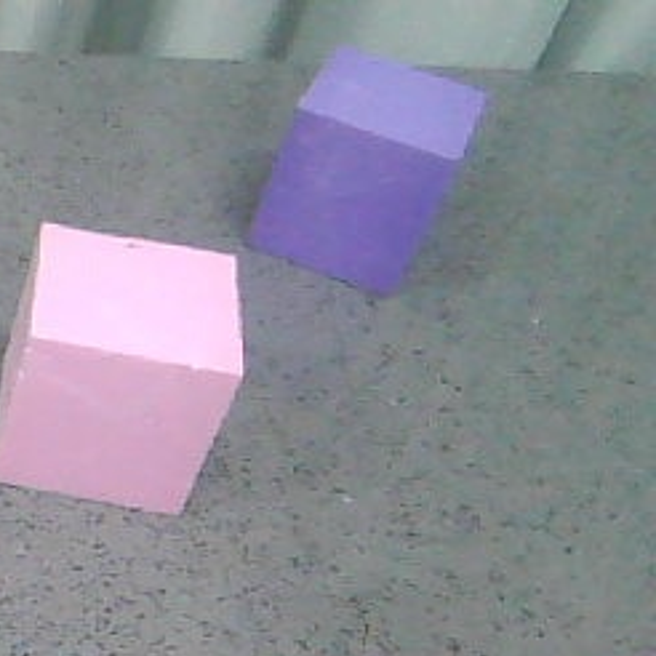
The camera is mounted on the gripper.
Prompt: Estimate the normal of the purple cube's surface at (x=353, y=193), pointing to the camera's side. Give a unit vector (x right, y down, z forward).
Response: [-0.23, 0.50, -0.83]

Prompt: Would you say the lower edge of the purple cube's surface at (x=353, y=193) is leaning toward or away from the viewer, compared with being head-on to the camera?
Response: Away from the viewer.

